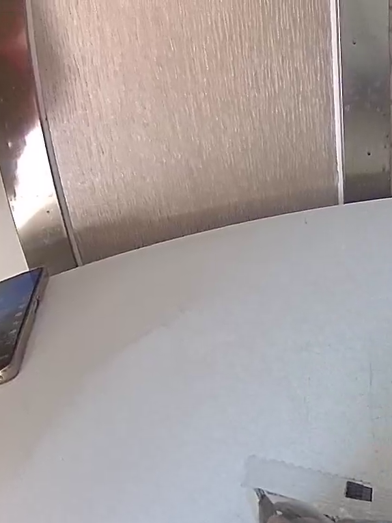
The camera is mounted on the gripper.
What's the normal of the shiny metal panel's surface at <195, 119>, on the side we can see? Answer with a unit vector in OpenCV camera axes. (0.07, 0.36, -0.93)
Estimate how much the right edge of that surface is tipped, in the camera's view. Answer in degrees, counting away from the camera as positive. 3
